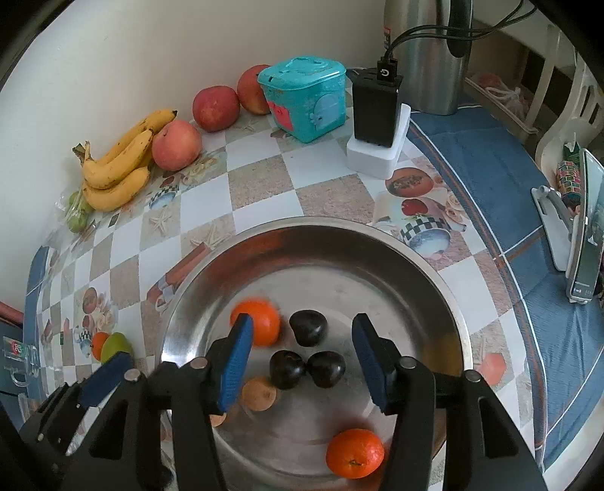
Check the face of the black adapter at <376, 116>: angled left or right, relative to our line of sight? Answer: Left.
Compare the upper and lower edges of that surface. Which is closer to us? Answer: The upper edge.
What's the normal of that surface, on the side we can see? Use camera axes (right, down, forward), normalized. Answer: [-0.41, 0.86, -0.30]
